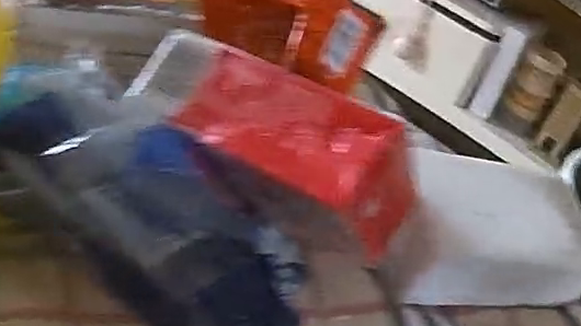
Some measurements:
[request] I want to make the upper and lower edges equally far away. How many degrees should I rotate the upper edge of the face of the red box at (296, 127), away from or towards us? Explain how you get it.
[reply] Normal (right, down, forward): (-0.23, -0.49, -0.84)
Result: turn it towards us by 33°
